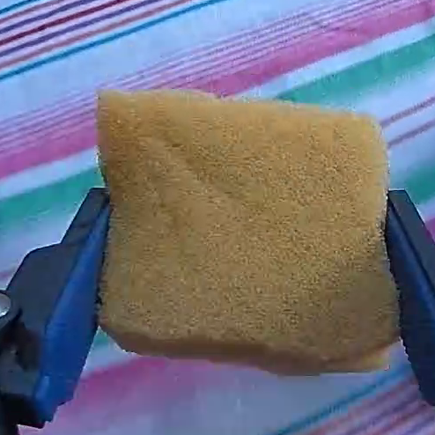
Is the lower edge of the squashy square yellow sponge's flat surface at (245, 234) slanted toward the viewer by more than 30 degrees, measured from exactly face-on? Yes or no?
No
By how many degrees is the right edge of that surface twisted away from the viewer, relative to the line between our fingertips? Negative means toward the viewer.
0
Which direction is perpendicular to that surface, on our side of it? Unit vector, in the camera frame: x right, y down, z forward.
[-0.04, -0.27, -0.96]
